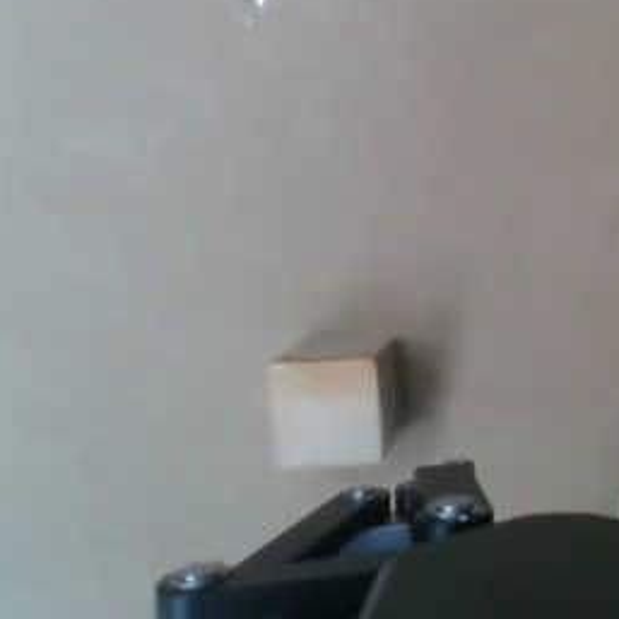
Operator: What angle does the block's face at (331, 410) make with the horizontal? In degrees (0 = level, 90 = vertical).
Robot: 2 deg.
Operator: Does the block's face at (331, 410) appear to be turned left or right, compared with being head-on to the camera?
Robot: Left.
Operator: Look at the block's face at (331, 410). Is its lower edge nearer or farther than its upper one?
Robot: Farther.
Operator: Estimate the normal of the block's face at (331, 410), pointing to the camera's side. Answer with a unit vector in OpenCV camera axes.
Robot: x=-0.27, y=0.14, z=-0.95
